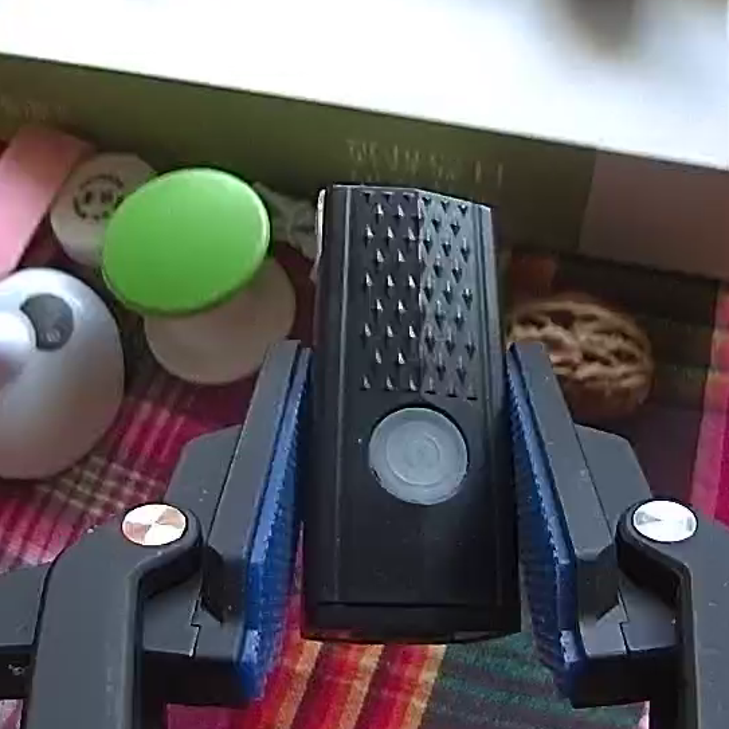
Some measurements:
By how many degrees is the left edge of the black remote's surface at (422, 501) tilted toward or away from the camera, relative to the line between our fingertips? 6° toward the camera
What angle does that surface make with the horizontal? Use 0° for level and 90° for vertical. 15°
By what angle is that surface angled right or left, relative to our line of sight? 8° right
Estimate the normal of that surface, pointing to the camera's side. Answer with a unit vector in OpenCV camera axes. x=0.08, y=-0.28, z=-0.96
